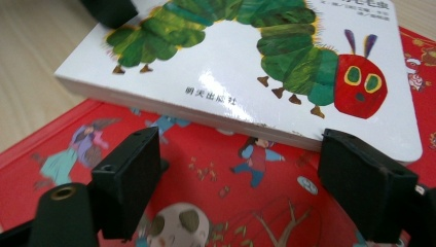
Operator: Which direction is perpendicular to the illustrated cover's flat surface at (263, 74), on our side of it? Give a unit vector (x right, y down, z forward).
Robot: (0.02, -0.50, -0.87)
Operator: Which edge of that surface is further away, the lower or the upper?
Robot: Upper
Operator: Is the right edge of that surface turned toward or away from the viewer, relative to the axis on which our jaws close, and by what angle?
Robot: Away by 1°
